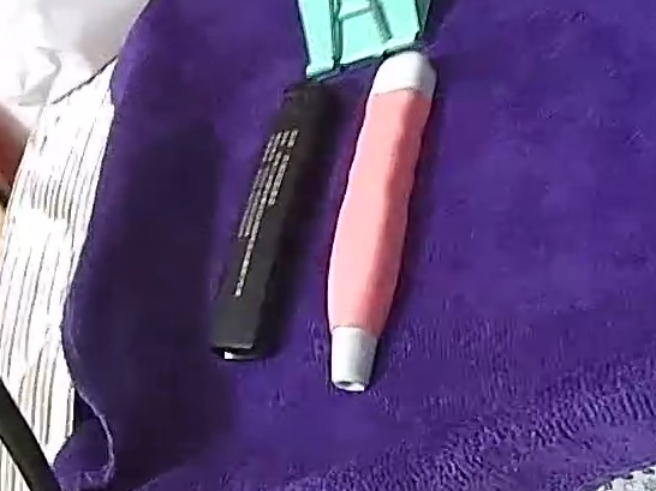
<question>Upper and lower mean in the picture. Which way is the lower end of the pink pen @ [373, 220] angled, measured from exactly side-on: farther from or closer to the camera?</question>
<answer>Closer to the camera.</answer>
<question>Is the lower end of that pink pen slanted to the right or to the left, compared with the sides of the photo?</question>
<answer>To the left.</answer>
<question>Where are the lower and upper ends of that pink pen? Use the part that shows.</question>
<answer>[348, 391] and [416, 52]</answer>
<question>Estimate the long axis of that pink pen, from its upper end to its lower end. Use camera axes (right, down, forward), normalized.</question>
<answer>x=-0.20, y=0.89, z=-0.42</answer>
